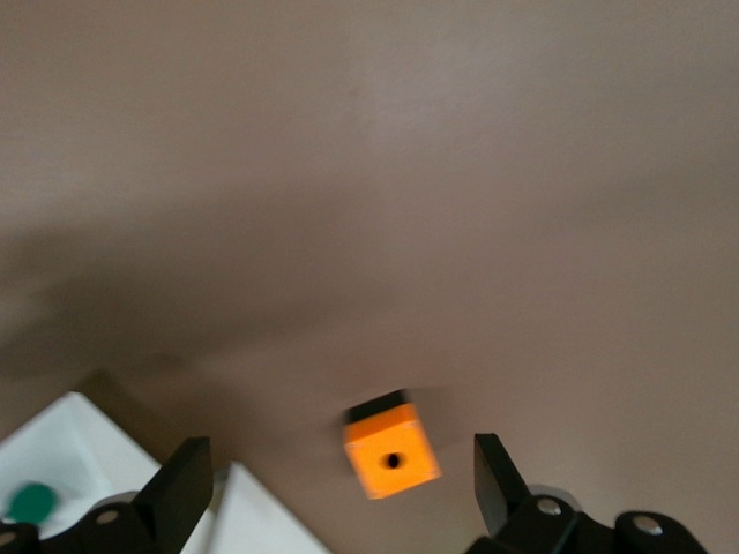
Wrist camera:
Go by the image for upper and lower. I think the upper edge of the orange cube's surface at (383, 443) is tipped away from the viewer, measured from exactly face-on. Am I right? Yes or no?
no
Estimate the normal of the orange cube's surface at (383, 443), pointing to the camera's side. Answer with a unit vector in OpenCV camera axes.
[0.05, 0.28, -0.96]
